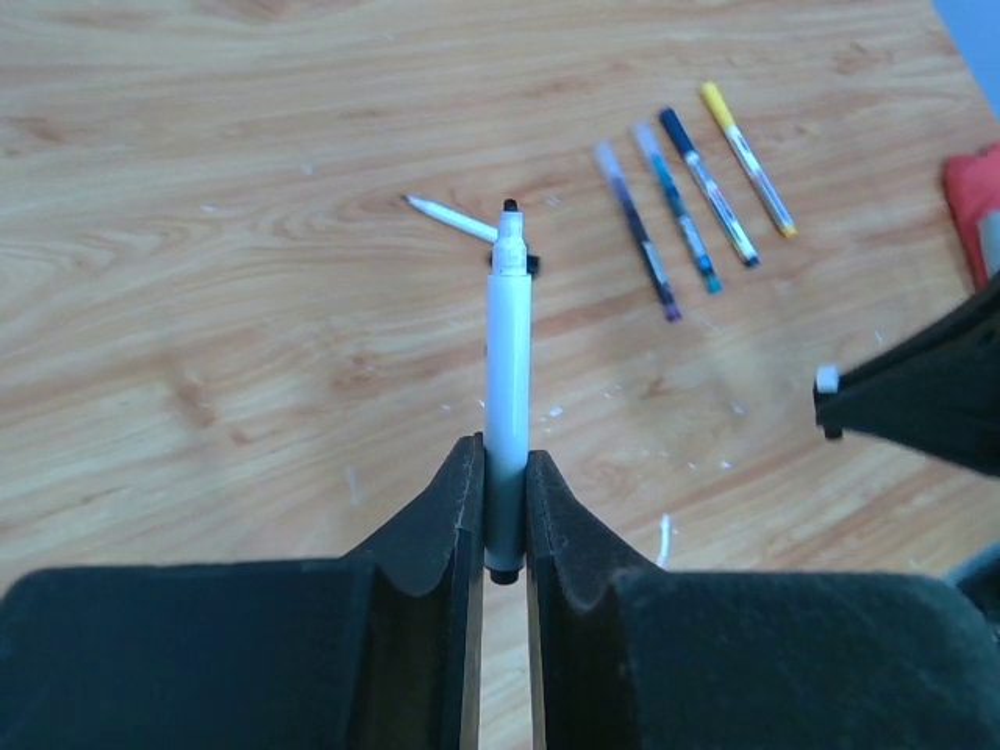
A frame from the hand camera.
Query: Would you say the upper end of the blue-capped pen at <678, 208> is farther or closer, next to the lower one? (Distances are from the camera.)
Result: Farther.
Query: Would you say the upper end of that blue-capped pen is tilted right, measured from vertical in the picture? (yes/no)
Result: No.
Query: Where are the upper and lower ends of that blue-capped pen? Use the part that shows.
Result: <639, 123> and <716, 292>
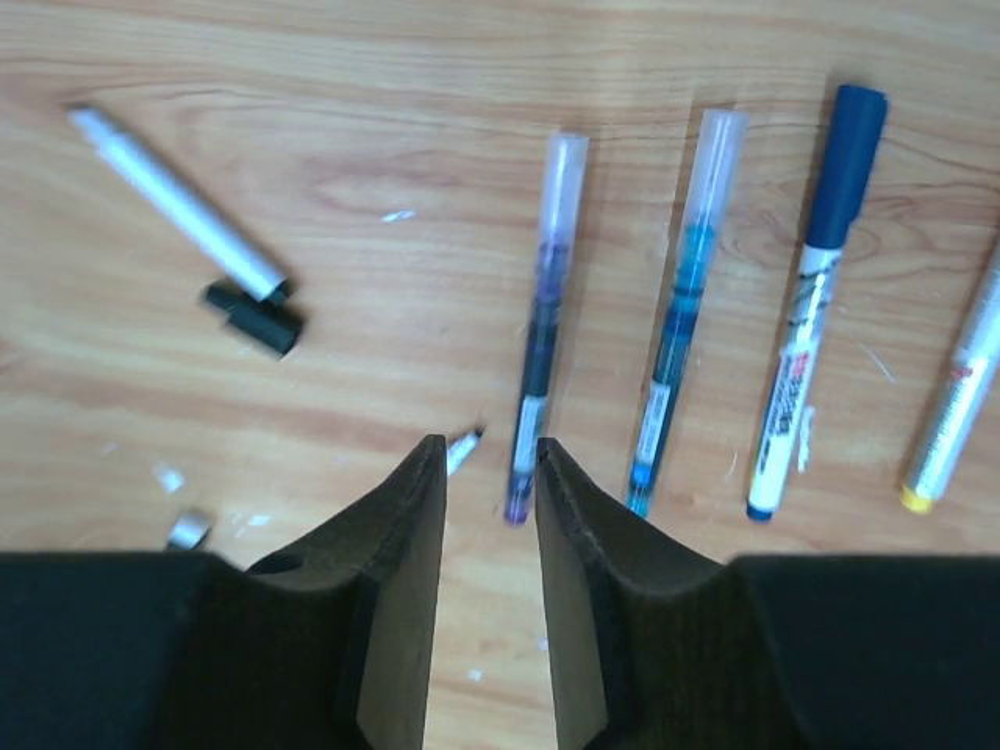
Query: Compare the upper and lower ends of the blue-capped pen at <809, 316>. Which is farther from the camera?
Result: Lower.
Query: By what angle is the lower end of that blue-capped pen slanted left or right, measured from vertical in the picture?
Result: 14° left.
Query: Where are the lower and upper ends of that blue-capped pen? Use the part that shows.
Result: <755, 521> and <868, 85>
